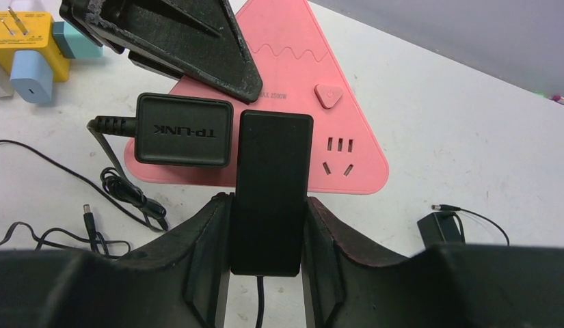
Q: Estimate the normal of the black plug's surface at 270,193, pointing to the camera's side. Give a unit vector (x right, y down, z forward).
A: (0.07, 0.12, -0.99)
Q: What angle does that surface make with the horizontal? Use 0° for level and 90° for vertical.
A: 38 degrees
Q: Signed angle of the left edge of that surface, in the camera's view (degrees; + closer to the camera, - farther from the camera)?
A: 2
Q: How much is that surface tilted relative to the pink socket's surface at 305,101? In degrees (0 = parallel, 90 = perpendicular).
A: 9 degrees
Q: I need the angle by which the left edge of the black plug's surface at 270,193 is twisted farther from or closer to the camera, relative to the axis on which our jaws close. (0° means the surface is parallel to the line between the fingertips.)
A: closer to the camera by 2 degrees
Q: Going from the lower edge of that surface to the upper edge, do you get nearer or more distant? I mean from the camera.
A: nearer
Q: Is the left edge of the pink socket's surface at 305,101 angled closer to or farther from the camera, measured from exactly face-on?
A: closer to the camera
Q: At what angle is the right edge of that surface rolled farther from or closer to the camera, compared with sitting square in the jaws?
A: farther from the camera by 10 degrees
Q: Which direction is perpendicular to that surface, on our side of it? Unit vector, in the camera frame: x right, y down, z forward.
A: (0.22, 0.06, -0.97)
